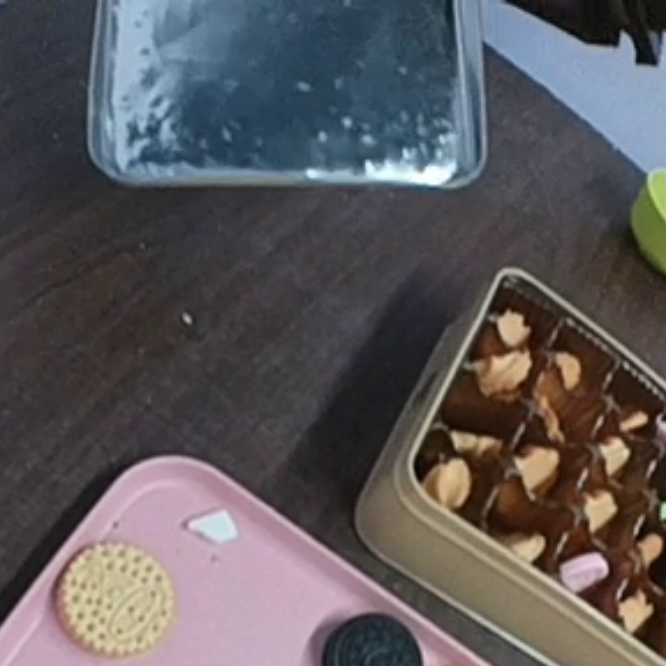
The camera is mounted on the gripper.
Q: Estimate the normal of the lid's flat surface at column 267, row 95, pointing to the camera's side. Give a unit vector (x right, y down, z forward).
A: (0.23, -0.20, -0.95)
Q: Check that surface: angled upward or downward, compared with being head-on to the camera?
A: Upward
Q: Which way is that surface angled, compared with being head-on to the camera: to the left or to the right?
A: To the right
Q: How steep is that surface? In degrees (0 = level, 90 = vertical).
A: 28 deg
